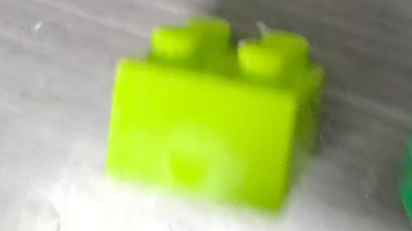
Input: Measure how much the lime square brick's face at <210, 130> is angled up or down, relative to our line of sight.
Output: Down by 14°.
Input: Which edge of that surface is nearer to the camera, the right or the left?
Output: The right edge.
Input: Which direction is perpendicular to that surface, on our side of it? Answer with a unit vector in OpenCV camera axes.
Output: x=-0.33, y=0.21, z=-0.92
